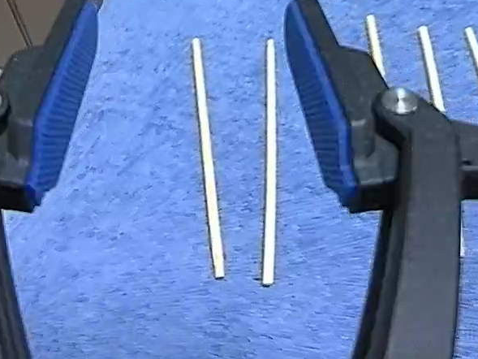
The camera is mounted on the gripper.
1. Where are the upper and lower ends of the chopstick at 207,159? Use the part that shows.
195,38 and 219,278
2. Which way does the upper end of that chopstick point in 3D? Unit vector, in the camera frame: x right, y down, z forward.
[-0.13, -0.89, 0.44]
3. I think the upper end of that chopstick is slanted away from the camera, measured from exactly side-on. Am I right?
yes
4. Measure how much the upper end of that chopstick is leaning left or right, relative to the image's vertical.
left by 6°
